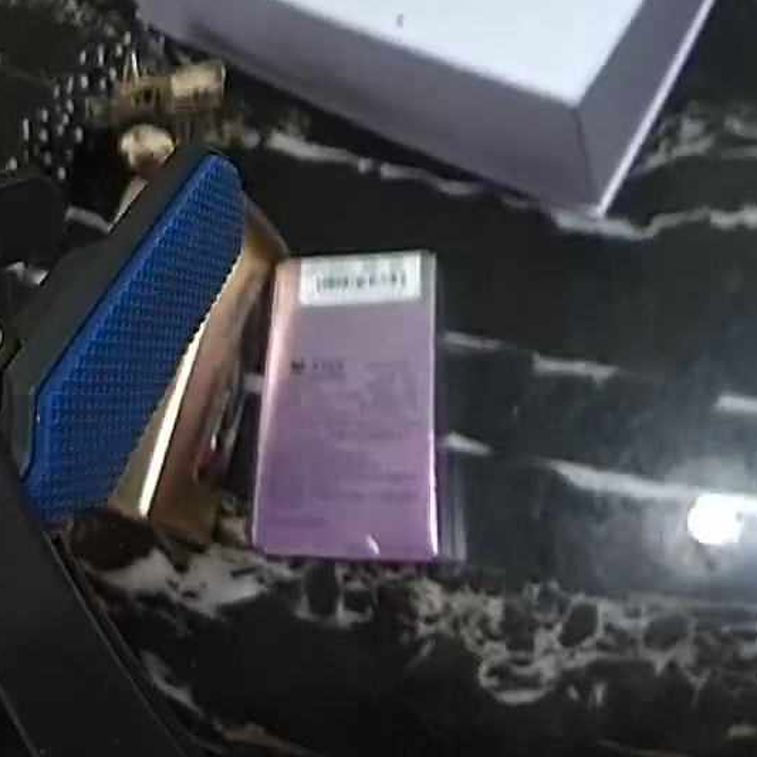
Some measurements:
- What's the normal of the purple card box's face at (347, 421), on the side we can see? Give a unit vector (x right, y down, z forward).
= (-0.32, -0.30, -0.90)
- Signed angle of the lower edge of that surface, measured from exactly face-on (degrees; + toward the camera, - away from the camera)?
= 16
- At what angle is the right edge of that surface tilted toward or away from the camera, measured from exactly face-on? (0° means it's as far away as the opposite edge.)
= 21 deg toward the camera
